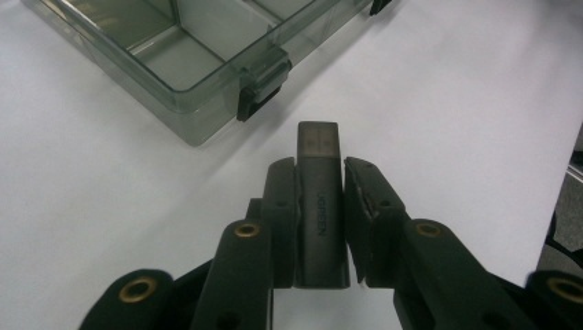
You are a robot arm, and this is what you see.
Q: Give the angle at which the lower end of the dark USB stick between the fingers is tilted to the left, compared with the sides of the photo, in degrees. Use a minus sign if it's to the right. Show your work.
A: Ends: lower (324, 288); upper (318, 122)
Result: -2
